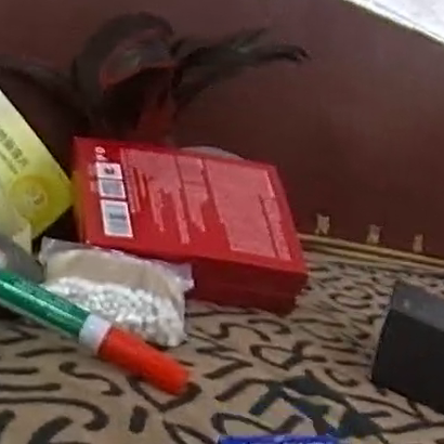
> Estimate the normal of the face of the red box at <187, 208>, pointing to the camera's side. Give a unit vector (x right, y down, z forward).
[0.27, -0.71, -0.65]
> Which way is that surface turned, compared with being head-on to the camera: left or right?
right
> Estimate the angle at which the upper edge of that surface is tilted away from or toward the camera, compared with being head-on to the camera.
away by 48 degrees
